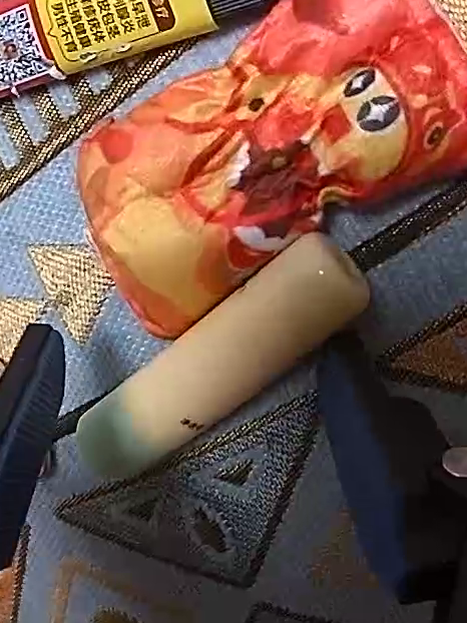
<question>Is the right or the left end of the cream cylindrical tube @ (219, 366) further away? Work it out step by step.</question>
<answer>Ends: right (351, 259); left (82, 465)
Axis, left to right (right, down, forward): (0.72, -0.59, -0.37)
Result: left</answer>
